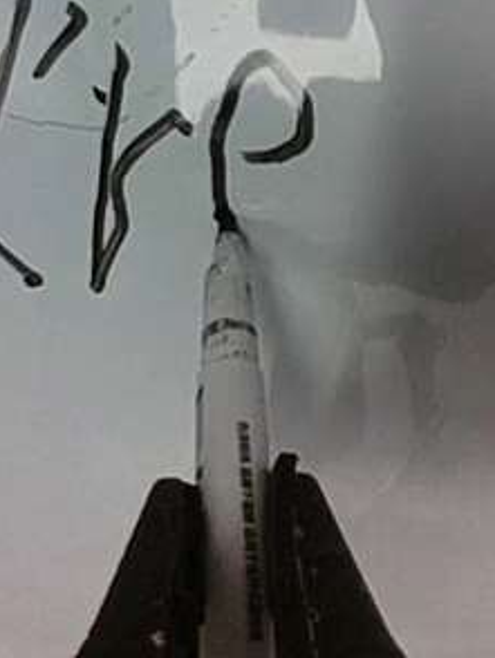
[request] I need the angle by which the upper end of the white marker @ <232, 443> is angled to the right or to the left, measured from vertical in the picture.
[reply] To the left by 2°
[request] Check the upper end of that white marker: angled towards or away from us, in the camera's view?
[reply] Away from us
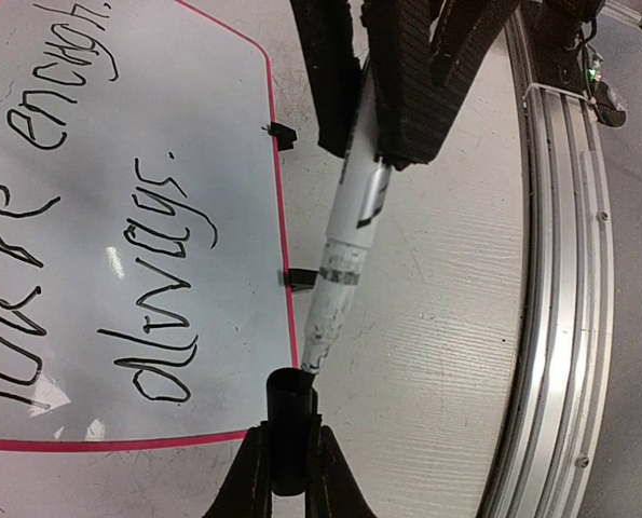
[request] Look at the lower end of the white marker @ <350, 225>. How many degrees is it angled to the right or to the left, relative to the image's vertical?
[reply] To the left by 12°
